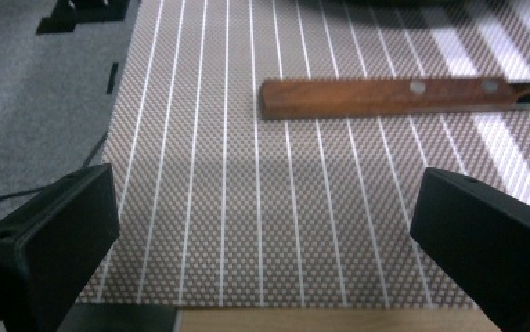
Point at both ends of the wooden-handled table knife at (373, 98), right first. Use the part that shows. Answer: (529, 92) and (260, 101)
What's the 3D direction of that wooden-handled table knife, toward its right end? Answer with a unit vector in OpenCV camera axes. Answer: x=1.00, y=-0.03, z=0.08
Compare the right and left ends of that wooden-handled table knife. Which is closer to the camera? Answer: left
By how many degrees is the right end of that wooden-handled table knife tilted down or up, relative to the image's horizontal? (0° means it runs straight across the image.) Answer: 2° up
